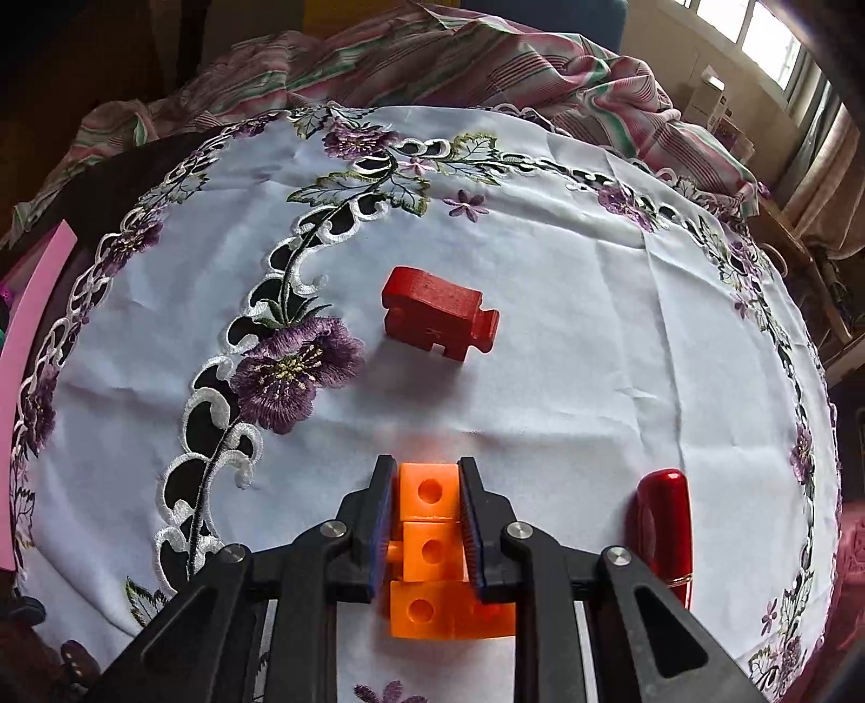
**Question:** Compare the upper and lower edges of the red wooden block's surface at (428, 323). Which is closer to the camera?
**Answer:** The upper edge.

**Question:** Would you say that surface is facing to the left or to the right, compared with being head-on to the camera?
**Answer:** To the left.

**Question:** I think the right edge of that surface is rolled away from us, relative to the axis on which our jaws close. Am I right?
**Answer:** No.

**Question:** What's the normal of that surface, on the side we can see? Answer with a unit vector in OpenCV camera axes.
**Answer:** (-0.32, 0.78, -0.54)

